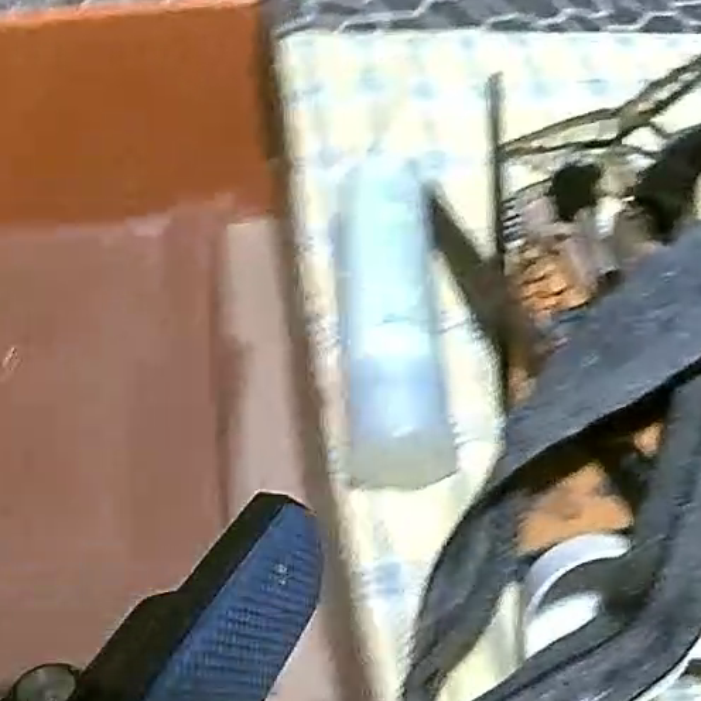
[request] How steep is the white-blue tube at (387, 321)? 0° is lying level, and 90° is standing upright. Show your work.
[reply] Ends: upper (382, 151); lower (400, 490)
Axis, lower to upper (right, down, forward): x=-0.02, y=-0.82, z=0.57
Up: x=-0.02, y=-0.60, z=-0.80
Result: 2 degrees
